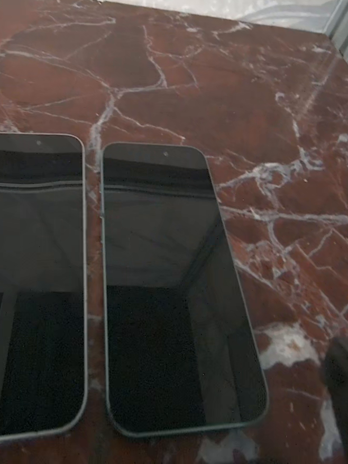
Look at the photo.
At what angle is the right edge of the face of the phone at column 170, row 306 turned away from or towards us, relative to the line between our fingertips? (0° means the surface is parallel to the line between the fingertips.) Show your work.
Normal (right, down, forward): [0.25, -0.51, -0.82]
Line between the fingertips: [1.00, -0.01, 0.10]
Result: away from us by 10 deg
